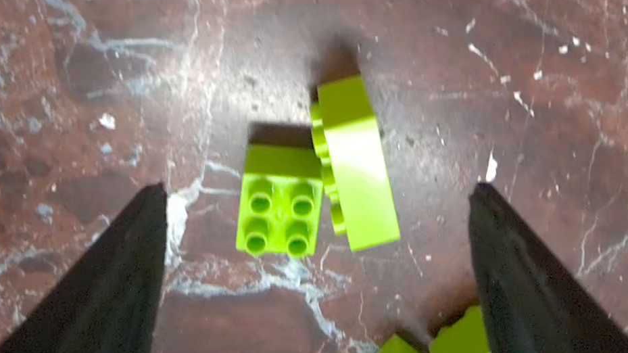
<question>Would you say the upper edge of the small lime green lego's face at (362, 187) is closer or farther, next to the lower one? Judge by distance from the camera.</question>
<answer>Closer</answer>
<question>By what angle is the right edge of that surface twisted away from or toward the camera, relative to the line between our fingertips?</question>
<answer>Away by 3°</answer>
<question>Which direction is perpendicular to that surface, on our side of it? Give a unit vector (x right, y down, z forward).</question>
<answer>(0.05, 0.57, -0.82)</answer>
